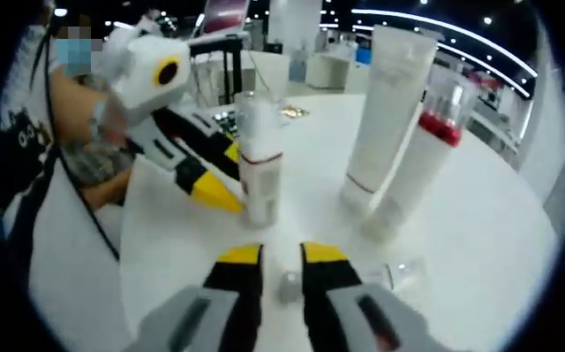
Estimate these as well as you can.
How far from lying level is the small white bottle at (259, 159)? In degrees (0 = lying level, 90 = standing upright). 88°
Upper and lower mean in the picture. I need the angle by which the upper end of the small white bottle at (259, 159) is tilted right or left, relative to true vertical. 1° left
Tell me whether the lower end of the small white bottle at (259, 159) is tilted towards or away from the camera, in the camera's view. away from the camera
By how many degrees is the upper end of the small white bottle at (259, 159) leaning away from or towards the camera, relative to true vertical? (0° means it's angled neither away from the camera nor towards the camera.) 1° away from the camera
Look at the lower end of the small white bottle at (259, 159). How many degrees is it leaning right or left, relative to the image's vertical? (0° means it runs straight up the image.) 3° right
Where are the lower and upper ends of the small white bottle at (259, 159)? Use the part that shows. (264, 227) and (256, 91)
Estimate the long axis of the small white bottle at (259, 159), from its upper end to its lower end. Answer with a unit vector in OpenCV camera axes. [-0.03, 0.76, 0.64]
